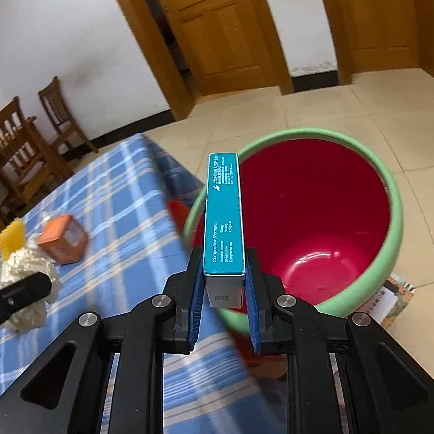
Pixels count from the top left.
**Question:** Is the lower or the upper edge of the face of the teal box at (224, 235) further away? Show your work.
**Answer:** Normal (right, down, forward): [-0.09, -0.68, -0.73]
Result: Upper

